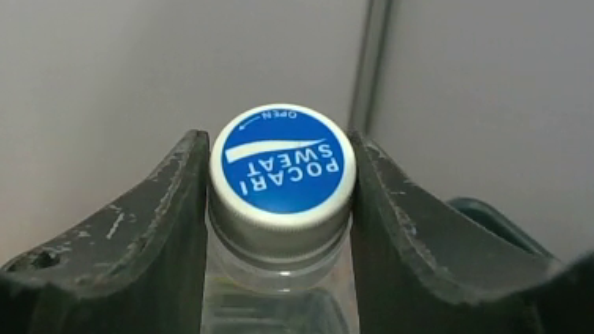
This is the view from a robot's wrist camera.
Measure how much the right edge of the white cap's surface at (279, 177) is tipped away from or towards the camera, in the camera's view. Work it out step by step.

Normal (right, down, forward): [0.07, -0.50, -0.86]
Result: 3 degrees away from the camera.

